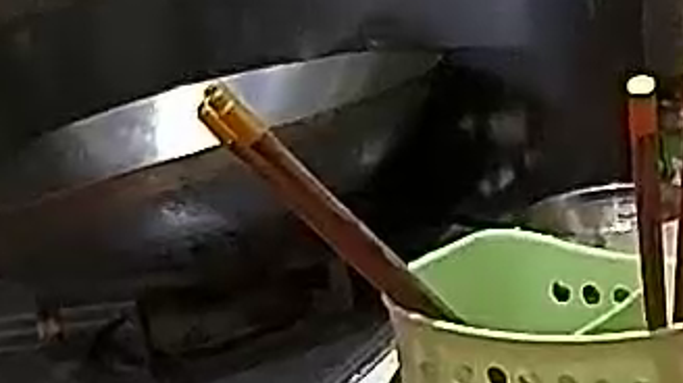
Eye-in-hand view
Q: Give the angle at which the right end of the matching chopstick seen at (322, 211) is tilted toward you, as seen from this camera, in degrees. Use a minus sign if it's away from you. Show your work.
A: Ends: right (445, 331); left (202, 91)
Axis, left to right (right, down, forward): [0.66, 0.66, 0.34]
Result: -20
